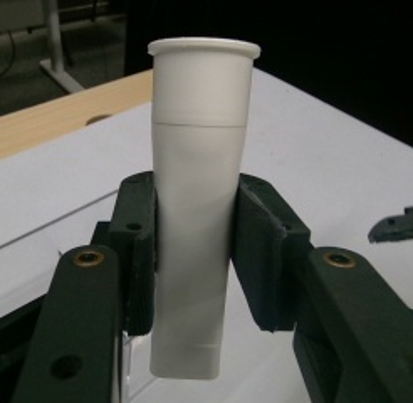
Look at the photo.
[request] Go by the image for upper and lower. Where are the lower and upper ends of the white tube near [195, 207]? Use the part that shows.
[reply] [182, 379] and [208, 37]
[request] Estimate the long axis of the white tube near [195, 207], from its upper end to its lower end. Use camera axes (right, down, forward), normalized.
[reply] (-0.08, 0.98, 0.19)
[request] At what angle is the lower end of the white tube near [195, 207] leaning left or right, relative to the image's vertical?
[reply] 4 degrees left.
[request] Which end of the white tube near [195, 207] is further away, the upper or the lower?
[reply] Lower.
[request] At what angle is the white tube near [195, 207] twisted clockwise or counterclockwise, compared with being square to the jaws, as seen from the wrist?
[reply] 3 degrees clockwise.
